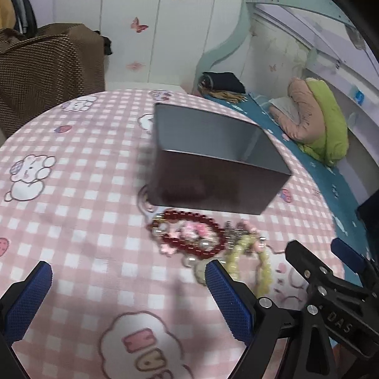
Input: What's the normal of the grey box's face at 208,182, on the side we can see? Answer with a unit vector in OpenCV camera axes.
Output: [0.14, 0.73, -0.67]
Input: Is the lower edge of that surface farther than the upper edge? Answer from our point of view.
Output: yep
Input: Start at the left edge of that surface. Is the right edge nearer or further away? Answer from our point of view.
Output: further away
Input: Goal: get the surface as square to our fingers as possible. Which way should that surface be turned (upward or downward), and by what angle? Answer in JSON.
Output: {"turn": "up", "degrees": 37}
